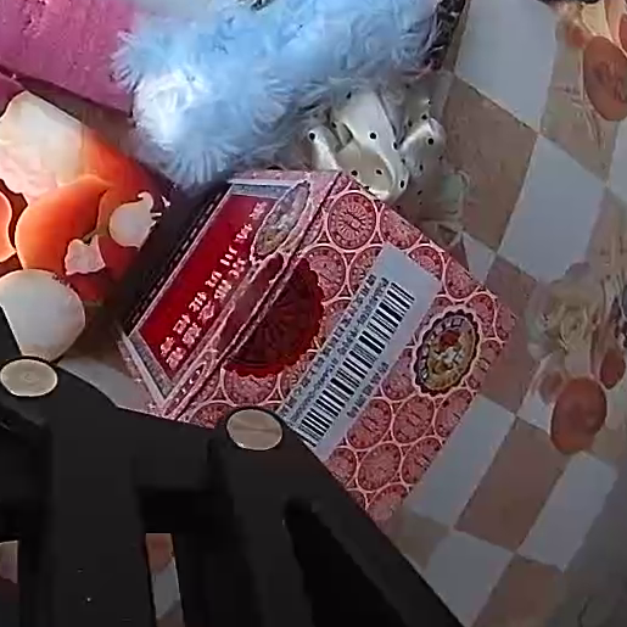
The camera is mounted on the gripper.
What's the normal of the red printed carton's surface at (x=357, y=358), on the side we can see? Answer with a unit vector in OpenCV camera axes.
[0.36, 0.19, -0.91]

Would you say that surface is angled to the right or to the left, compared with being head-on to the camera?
to the right

